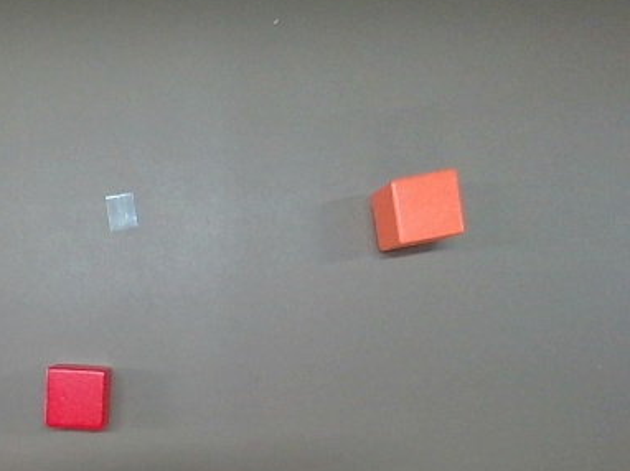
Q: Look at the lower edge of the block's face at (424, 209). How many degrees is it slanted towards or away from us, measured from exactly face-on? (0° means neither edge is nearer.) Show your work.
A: Normal (right, down, forward): (0.20, -0.13, -0.97)
Result: 9 degrees towards
